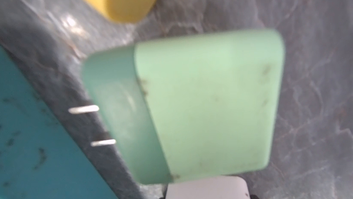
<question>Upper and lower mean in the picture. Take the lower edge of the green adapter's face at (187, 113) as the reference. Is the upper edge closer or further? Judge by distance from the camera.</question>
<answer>Closer.</answer>
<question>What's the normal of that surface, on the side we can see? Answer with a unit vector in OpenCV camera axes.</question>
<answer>x=-0.10, y=0.37, z=-0.92</answer>
